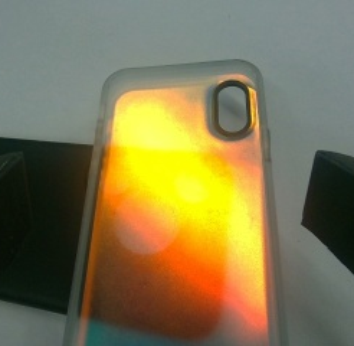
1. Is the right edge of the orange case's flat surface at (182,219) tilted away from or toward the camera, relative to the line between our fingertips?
toward
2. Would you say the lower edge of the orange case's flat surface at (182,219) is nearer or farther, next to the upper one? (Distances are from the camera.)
nearer
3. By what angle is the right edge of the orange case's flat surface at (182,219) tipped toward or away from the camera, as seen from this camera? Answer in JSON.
{"direction": "toward", "degrees": 2}
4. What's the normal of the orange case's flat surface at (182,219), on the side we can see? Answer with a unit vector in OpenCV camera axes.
[-0.05, -0.37, -0.93]
